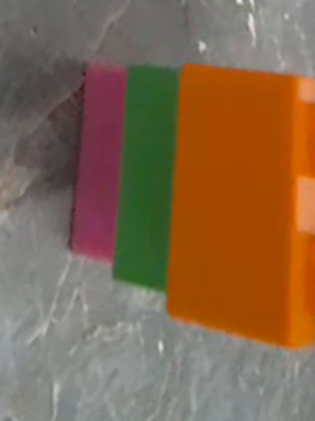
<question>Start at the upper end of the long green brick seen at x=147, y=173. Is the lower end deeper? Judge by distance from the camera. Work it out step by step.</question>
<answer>Ends: lower x=140, y=288; upper x=153, y=66
Axis, upper to lower (right, down, forward): x=-0.09, y=0.93, z=0.35
Result: Yes</answer>
